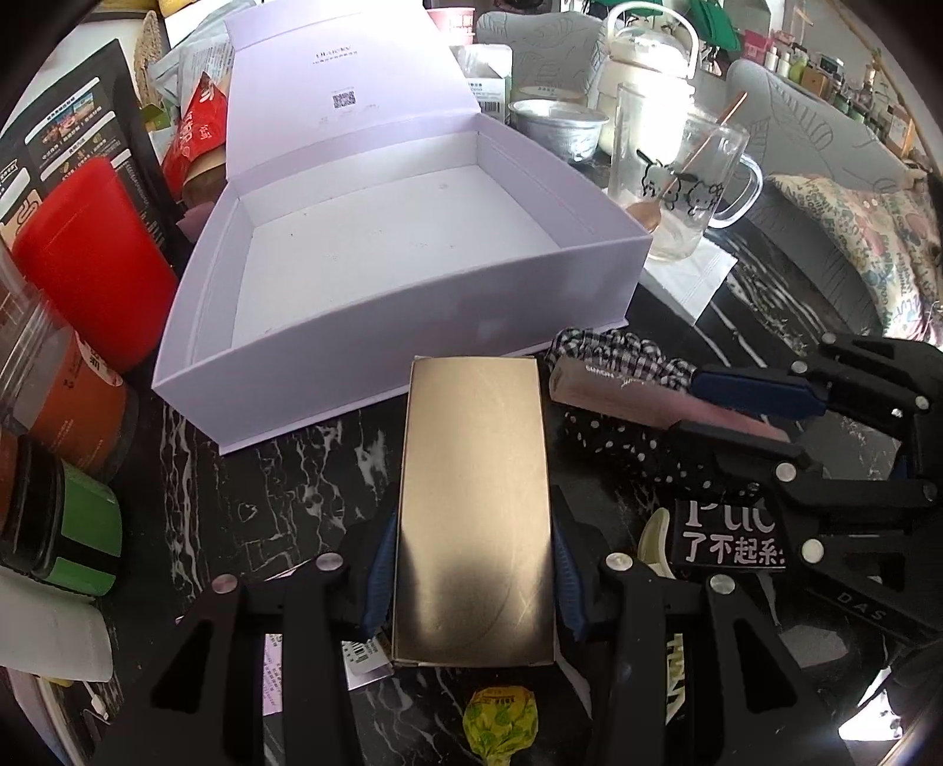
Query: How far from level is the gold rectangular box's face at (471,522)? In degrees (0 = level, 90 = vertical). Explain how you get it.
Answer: Normal (right, down, forward): [-0.02, -0.54, -0.84]
Up: [-0.03, -0.53, -0.85]
Result: 1°
